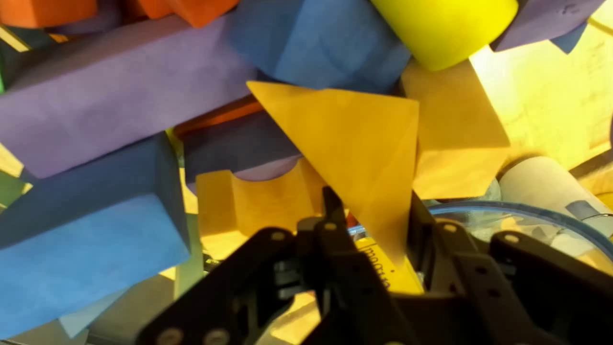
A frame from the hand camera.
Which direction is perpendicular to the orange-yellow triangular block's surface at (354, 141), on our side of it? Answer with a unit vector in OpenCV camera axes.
(-0.16, 0.02, -0.99)
